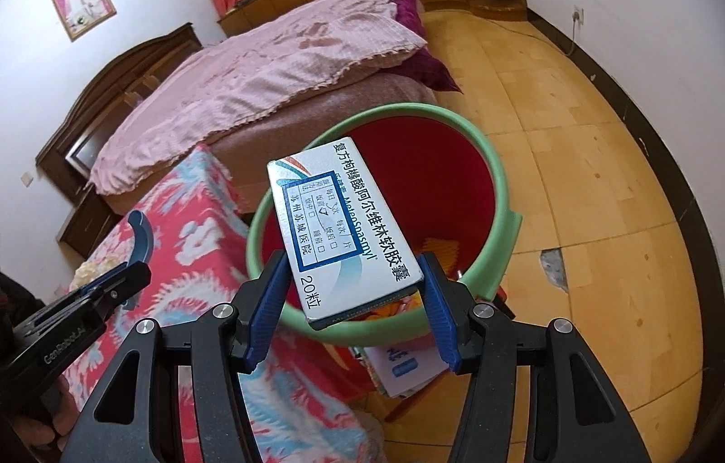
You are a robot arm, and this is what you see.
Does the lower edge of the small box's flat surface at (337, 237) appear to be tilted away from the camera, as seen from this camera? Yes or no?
No
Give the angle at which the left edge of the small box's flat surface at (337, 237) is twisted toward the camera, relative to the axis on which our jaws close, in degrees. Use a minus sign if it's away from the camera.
-5
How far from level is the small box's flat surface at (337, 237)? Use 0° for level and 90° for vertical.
16°
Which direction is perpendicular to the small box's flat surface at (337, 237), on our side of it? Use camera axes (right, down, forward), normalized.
(-0.07, -0.49, -0.87)
